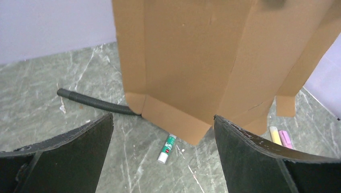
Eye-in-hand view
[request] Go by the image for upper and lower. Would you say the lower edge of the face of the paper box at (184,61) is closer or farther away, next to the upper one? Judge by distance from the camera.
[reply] farther away
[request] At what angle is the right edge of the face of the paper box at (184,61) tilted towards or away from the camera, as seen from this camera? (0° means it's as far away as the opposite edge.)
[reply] towards by 28°
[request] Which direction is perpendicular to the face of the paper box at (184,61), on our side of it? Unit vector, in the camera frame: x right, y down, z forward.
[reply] x=-0.49, y=0.53, z=-0.69
